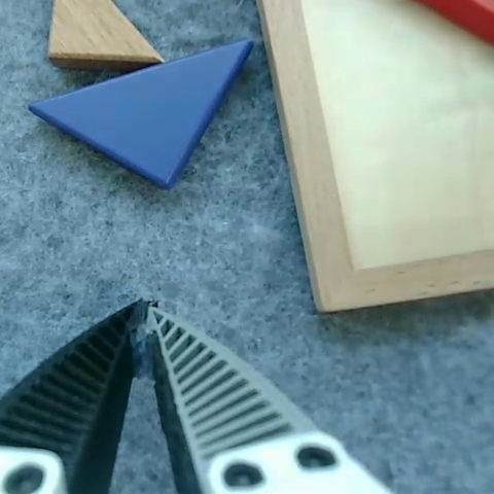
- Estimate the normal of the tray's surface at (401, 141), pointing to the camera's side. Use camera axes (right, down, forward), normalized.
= x=0.08, y=-0.06, z=-0.99
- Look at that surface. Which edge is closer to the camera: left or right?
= the left edge
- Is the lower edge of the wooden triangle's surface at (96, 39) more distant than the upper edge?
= no
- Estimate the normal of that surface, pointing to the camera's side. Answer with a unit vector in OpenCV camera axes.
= x=0.10, y=-0.07, z=-0.99
